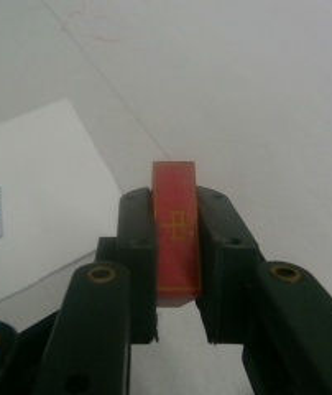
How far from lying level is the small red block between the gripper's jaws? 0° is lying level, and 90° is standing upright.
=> 4°.
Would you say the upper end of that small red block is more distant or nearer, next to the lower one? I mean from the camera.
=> More distant.
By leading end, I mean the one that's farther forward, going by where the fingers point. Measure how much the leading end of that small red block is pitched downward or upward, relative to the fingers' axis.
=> Up by 48°.
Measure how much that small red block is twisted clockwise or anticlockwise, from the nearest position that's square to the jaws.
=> Anticlockwise by 1°.
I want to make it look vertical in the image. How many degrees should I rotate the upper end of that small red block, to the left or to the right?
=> Turn it right by 3°.
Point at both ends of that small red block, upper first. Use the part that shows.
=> column 172, row 161 and column 180, row 305
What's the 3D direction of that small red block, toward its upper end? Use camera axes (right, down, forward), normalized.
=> (-0.04, -0.91, 0.40)
